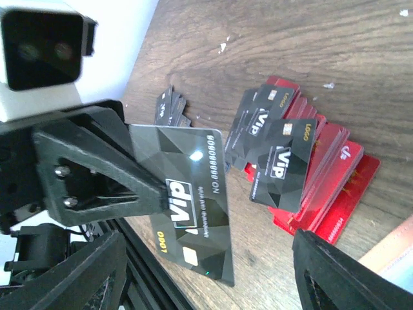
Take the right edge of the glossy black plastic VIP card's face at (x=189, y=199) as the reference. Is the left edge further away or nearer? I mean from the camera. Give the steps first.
Normal (right, down, forward): [-0.48, 0.34, -0.81]
Result: Further away.
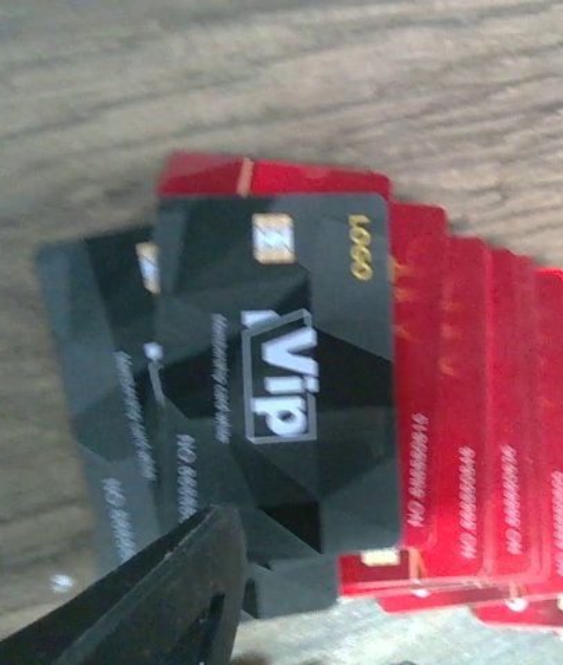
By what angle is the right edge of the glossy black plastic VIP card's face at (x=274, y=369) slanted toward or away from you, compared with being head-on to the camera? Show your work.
Normal (right, down, forward): [-0.07, -0.07, -1.00]
Result: Toward by 5°.
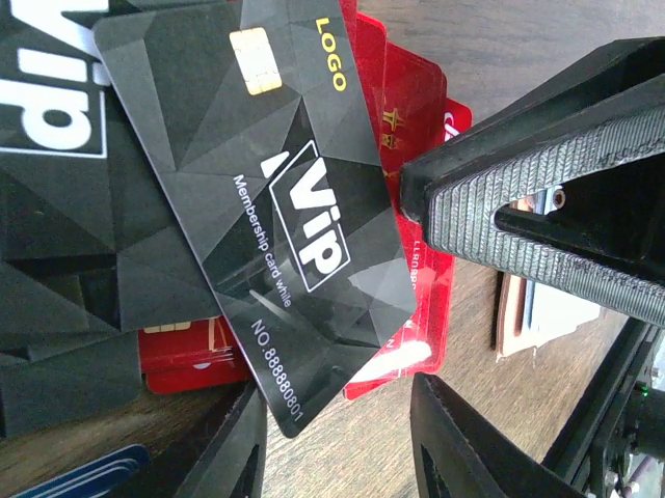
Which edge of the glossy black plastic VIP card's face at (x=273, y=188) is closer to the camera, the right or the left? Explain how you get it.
Normal (right, down, forward): [0.69, 0.08, -0.72]
Result: Left.
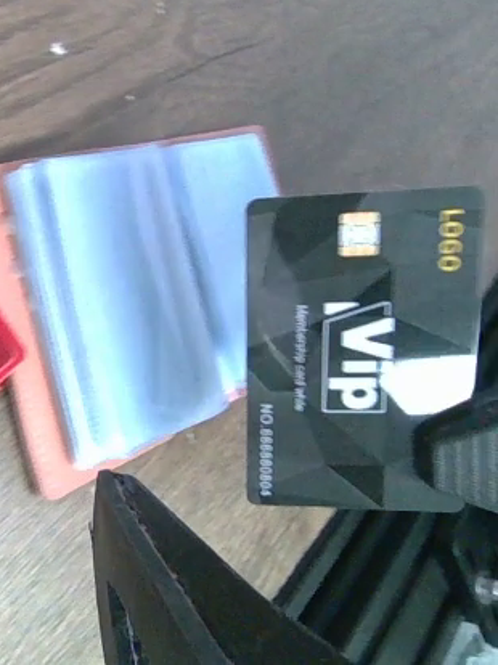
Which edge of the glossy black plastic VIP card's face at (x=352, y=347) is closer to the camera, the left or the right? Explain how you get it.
Normal (right, down, forward): [0.29, 0.26, -0.92]
Result: Left.
